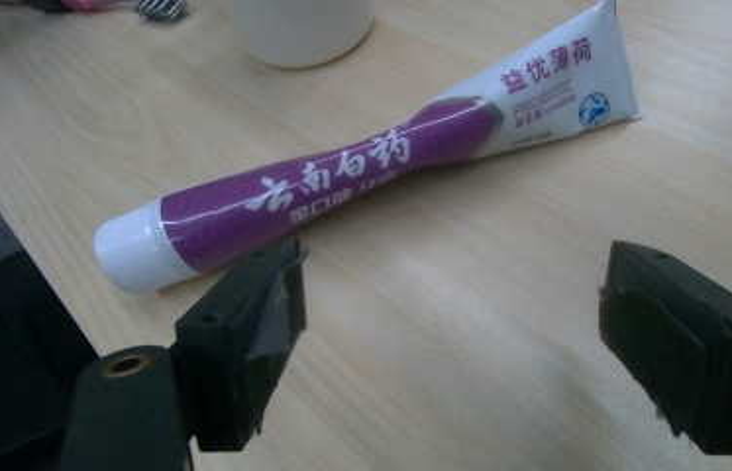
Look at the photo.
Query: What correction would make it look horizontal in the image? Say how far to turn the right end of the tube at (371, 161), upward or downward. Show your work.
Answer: Ends: right (631, 58); left (104, 270)
Result: Turn it 22° down
